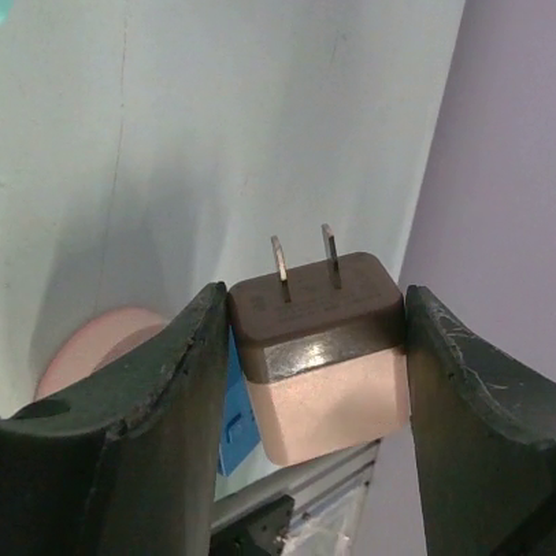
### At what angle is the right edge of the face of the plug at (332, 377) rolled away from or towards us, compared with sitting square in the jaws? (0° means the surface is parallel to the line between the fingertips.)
14 degrees away from us.

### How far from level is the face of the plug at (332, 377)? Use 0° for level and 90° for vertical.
43 degrees.

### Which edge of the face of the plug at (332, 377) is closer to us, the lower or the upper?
The upper edge.

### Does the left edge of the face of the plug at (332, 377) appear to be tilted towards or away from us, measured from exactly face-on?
Towards us.

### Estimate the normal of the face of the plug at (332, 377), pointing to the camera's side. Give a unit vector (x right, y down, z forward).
(0.17, 0.52, -0.84)

